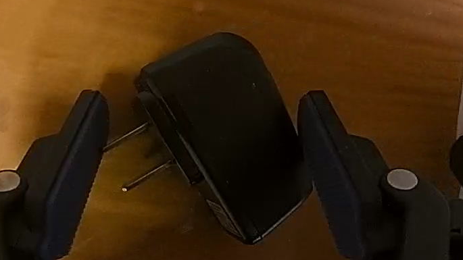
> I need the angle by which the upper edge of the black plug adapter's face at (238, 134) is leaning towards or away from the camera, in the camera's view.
2 degrees away.
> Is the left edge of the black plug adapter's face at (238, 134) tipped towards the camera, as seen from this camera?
Yes.
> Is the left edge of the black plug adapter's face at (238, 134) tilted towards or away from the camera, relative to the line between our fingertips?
Towards.
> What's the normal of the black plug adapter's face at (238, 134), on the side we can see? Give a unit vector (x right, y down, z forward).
[0.37, -0.05, -0.93]
